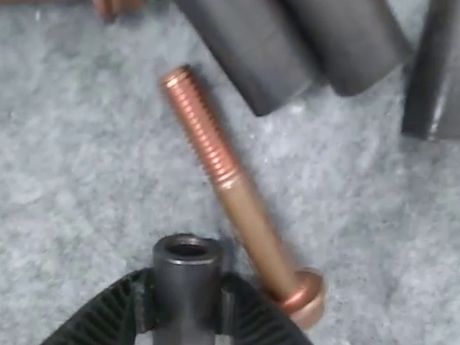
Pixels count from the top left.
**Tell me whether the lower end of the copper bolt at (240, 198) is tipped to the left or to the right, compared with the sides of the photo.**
Right

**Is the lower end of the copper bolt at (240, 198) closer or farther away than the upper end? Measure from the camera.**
Farther away

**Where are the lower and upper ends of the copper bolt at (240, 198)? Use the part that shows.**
(309, 327) and (172, 71)

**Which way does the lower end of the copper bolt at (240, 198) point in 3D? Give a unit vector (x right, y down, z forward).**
[0.46, 0.86, 0.23]

